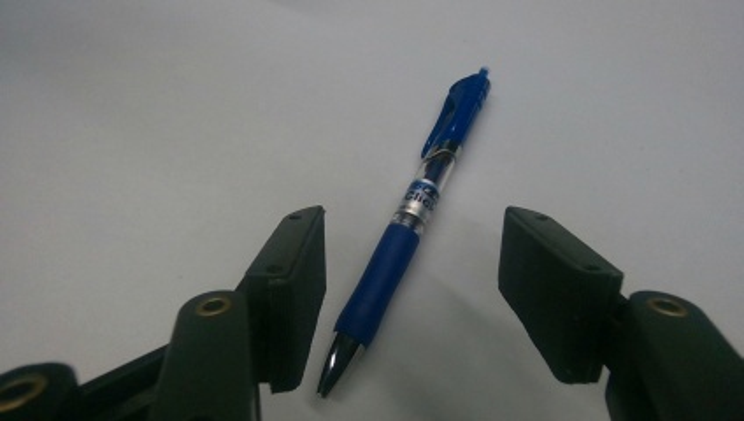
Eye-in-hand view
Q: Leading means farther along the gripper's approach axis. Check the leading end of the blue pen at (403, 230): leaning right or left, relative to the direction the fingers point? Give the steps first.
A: Ends: upper (481, 66); lower (324, 397)
Axis, lower to upper (right, down, forward): x=0.41, y=-0.75, z=0.51
Fingers: x=0.00, y=-0.31, z=0.95
Result: right
